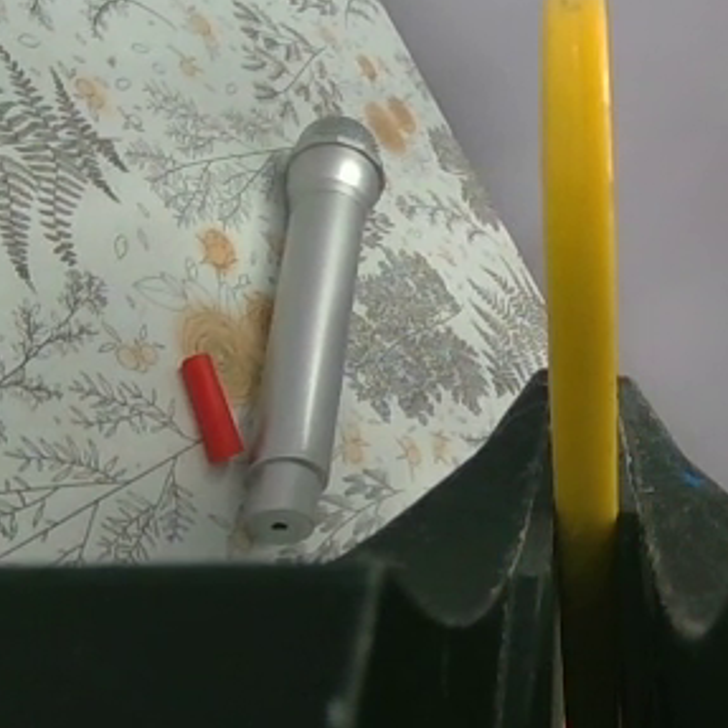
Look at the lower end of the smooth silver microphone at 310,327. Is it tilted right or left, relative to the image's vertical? Left
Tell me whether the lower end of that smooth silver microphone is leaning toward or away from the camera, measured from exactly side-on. Toward
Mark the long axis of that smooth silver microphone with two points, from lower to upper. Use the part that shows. 277,545 and 343,117
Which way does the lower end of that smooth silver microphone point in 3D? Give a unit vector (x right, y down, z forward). (-0.07, 0.76, -0.65)
